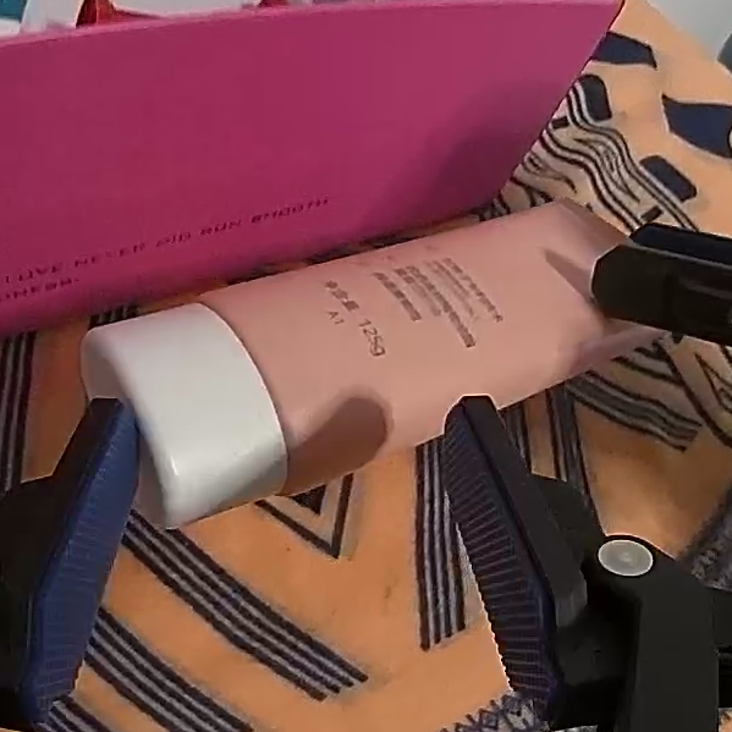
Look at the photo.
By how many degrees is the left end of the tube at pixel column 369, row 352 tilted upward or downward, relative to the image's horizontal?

Downward by 20 deg

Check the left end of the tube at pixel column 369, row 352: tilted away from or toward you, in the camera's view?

Toward me

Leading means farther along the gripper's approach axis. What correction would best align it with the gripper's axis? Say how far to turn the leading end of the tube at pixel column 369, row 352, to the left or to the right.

Turn it to the left by 55 deg

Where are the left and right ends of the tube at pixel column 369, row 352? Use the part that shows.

column 101, row 442 and column 632, row 248

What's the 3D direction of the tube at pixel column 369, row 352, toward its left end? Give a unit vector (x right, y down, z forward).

[-0.76, 0.28, -0.59]

